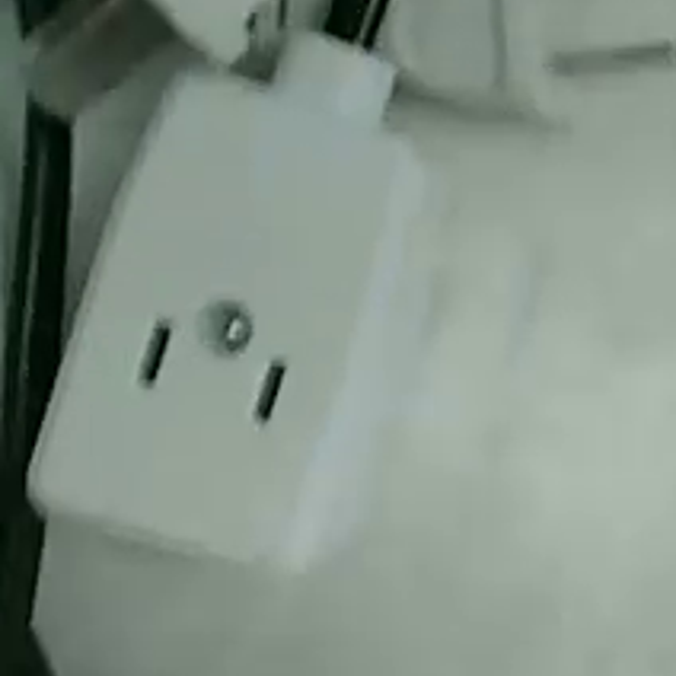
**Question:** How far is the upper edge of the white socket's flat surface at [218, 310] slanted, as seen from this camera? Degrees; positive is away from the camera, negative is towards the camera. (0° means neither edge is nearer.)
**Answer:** 4

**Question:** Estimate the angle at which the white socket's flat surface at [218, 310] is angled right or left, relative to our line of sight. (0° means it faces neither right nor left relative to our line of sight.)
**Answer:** 20° left

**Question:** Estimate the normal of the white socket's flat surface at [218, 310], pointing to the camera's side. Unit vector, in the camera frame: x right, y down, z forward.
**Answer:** x=-0.29, y=-0.06, z=-0.96

